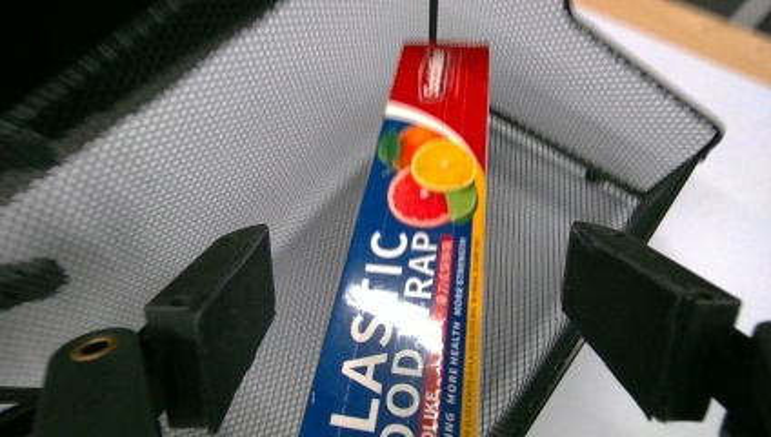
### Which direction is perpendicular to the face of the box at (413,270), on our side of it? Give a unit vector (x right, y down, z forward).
[-0.08, -0.58, -0.81]

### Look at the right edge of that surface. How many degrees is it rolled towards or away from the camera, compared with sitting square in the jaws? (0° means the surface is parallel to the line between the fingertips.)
Towards the camera by 5°

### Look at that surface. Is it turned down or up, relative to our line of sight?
Up

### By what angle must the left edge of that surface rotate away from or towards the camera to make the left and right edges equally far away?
Turn it towards the camera by 2°

